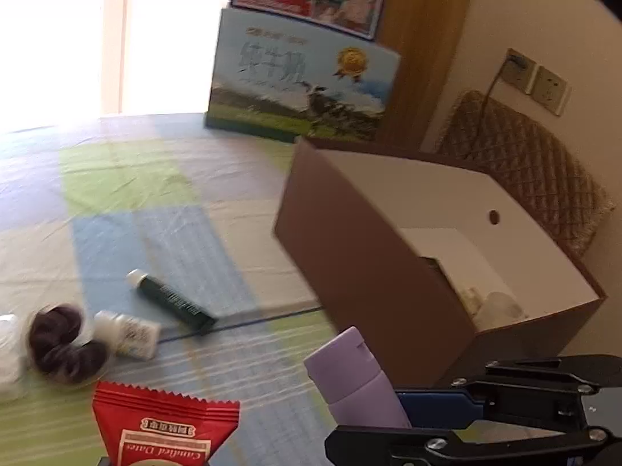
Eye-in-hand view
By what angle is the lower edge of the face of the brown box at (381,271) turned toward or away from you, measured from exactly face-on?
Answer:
Away from me by 8°.
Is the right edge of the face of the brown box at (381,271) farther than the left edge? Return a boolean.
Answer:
False
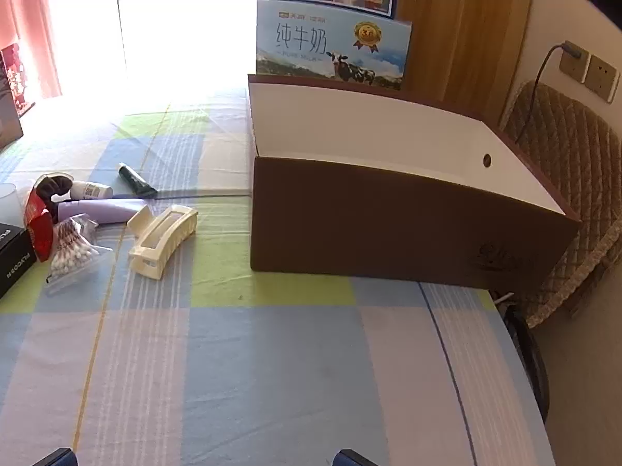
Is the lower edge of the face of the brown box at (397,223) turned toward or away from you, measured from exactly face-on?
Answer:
Away from me.
